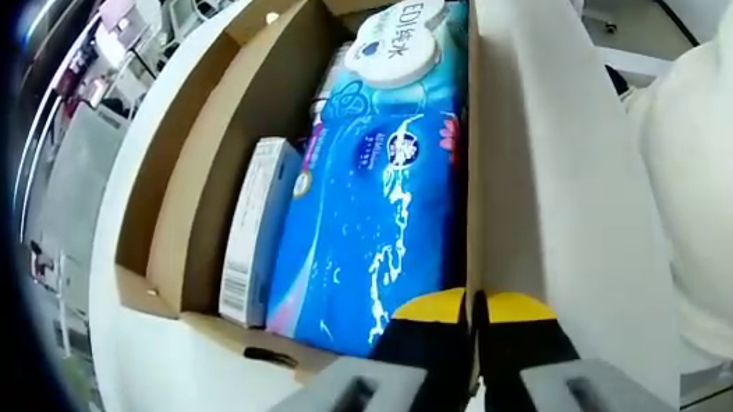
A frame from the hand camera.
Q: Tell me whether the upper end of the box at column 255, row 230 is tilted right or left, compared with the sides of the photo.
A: right
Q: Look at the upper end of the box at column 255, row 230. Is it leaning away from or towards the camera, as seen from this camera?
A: away
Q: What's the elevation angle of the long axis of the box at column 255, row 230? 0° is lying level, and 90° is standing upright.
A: 0°
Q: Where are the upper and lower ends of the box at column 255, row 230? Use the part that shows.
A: column 280, row 137 and column 243, row 325
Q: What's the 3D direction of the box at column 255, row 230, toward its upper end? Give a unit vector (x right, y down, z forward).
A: x=0.12, y=-0.93, z=0.35
